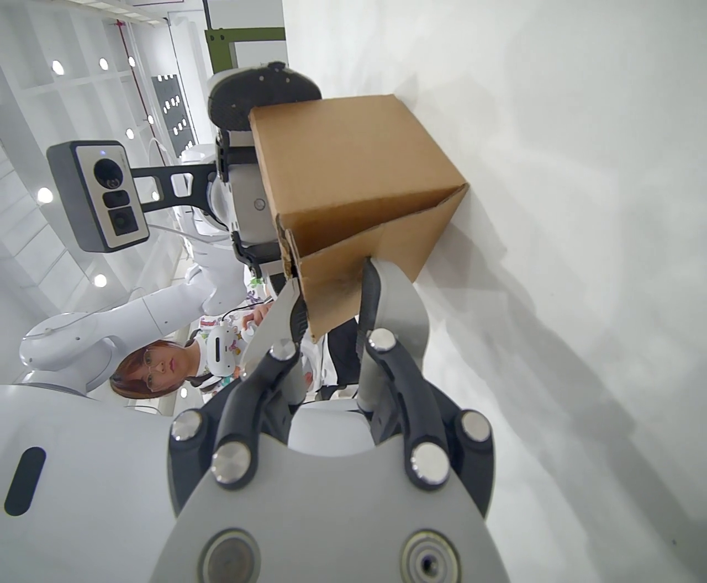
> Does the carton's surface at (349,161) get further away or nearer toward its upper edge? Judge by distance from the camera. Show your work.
Normal (right, down, forward): (0.06, -0.46, -0.89)
Result: Further away
